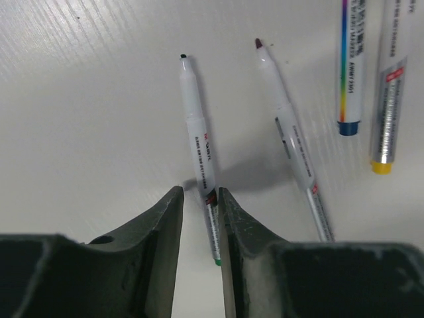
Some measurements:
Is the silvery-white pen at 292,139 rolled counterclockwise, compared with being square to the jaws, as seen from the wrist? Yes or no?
Yes
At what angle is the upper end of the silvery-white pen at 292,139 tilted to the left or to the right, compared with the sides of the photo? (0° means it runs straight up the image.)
20° to the left
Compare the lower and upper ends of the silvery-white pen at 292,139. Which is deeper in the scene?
The lower end
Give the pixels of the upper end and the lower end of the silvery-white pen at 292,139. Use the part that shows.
256,39 and 328,241
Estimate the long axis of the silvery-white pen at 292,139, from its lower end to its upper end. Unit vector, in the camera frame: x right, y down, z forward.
[-0.41, -0.85, -0.32]
